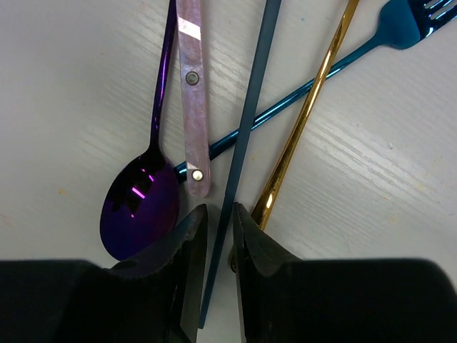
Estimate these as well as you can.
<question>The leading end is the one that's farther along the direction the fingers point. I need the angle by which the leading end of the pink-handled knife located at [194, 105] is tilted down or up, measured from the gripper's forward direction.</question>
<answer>54 deg up</answer>
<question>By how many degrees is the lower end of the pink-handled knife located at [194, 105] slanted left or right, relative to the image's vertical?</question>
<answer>3 deg right</answer>
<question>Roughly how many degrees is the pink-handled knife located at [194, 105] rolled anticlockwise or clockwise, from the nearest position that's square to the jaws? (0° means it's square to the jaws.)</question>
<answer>1 deg anticlockwise</answer>
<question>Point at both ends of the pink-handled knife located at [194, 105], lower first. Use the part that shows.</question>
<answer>[199, 197] and [188, 0]</answer>
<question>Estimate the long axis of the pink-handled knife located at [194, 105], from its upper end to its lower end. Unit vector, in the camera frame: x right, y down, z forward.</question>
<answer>(0.03, 0.97, 0.23)</answer>
